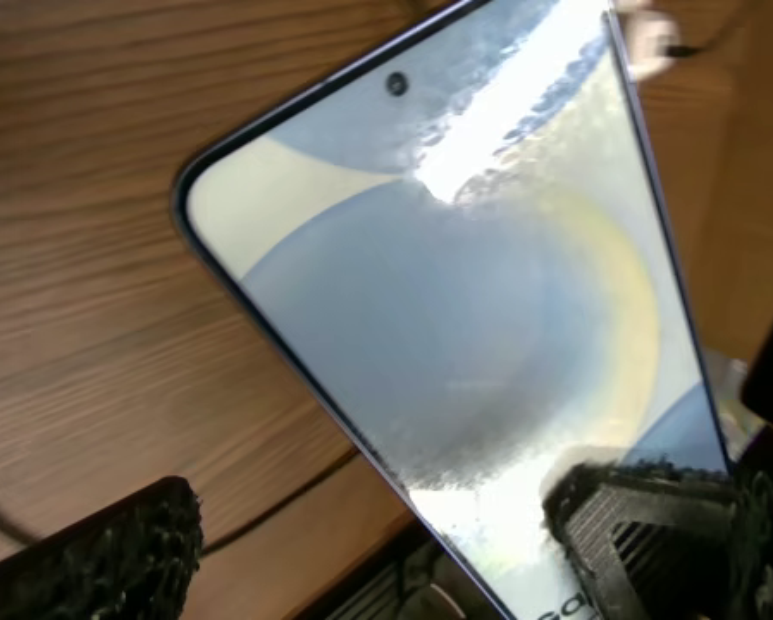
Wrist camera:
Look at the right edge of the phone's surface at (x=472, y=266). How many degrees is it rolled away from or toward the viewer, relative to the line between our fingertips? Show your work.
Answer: Normal (right, down, forward): x=0.24, y=0.41, z=-0.88
Line between the fingertips: x=0.99, y=0.01, z=-0.15
Result: Away from the viewer by 22 degrees.
